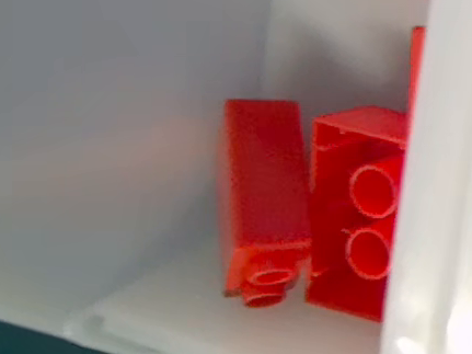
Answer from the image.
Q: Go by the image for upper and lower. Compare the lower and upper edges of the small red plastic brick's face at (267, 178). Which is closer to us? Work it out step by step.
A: Normal (right, down, forward): (-0.18, -0.53, -0.83)
Result: Lower
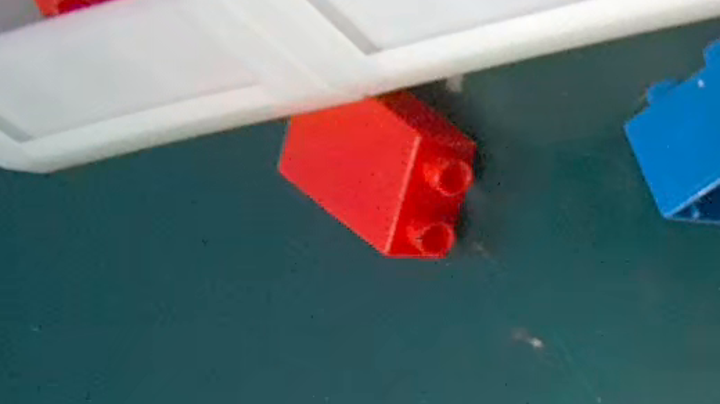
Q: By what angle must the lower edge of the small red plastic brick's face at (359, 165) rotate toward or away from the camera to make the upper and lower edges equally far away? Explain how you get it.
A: Normal (right, down, forward): (-0.80, -0.01, -0.60)
Result: Turn it 3° away from the camera
